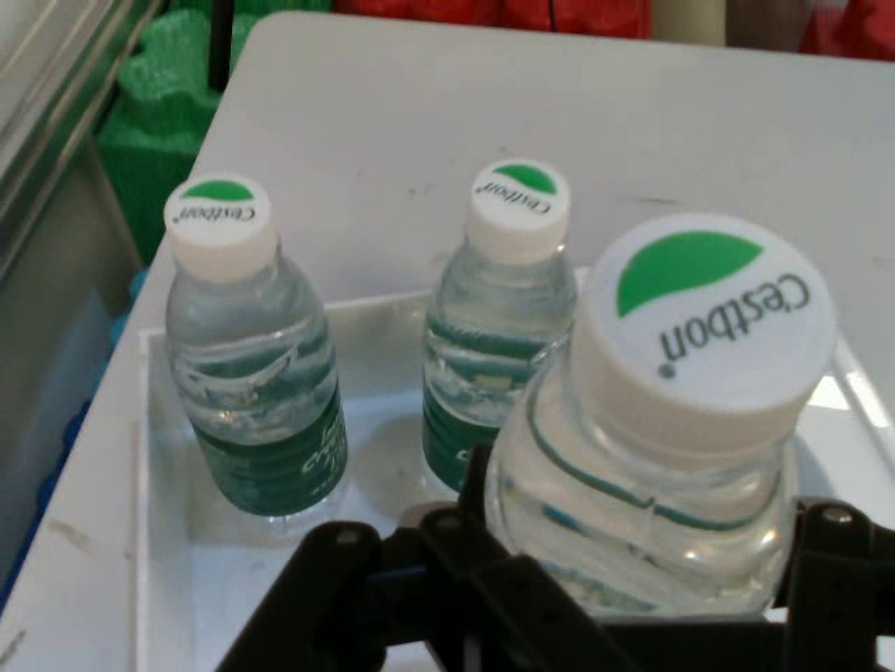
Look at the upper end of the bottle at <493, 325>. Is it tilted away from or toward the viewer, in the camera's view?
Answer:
Toward.
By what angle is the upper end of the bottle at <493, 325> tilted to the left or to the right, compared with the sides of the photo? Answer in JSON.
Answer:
{"direction": "right", "degrees": 19}
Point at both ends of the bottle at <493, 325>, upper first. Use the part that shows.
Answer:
<548, 164> and <440, 484>
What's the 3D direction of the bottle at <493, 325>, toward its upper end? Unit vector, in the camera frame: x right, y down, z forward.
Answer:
x=0.20, y=-0.69, z=-0.69
